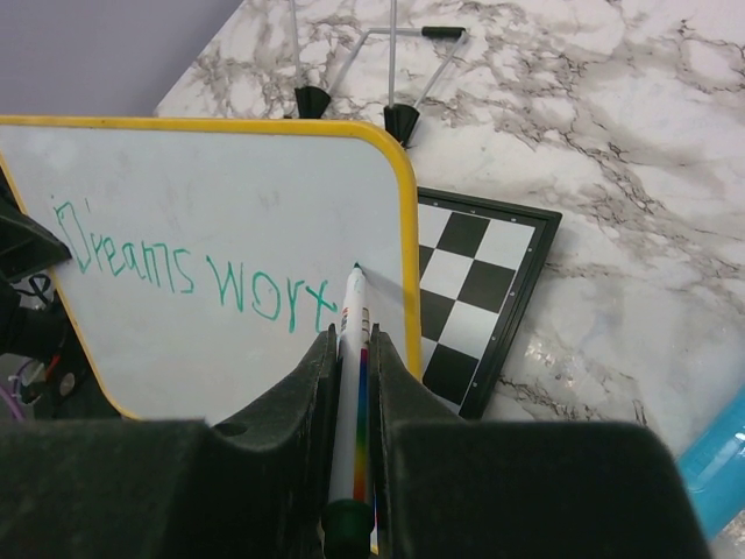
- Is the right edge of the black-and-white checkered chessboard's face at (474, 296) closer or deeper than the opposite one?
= Closer
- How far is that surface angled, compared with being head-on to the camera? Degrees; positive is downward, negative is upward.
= -20
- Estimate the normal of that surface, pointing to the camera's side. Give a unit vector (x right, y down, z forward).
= (-0.47, -0.36, -0.81)
